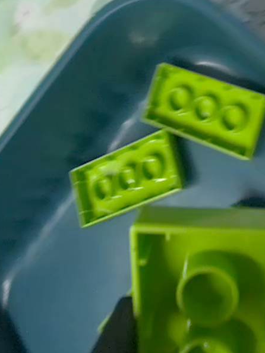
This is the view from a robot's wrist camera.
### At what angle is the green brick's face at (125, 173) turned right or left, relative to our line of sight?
33° left

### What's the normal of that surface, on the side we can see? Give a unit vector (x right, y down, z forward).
x=-0.52, y=0.07, z=-0.85

